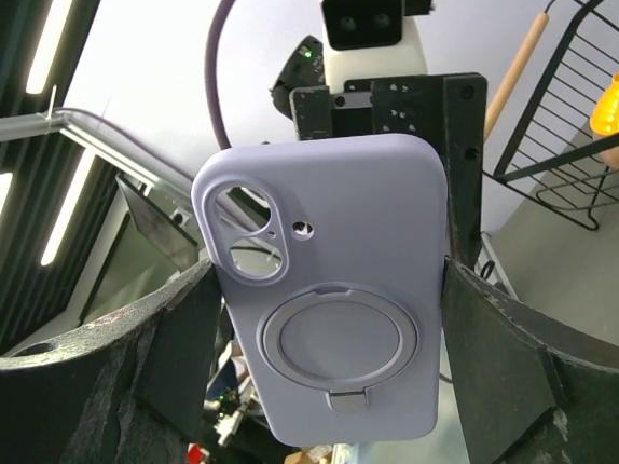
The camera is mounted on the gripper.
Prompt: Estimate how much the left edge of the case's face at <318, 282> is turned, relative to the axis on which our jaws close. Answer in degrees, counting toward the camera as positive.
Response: 0

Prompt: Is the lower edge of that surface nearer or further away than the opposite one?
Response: Further away

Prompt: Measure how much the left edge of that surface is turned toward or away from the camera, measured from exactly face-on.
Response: Away from the camera by 3°

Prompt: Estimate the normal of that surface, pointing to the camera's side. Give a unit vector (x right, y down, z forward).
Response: (-0.07, 0.56, -0.82)

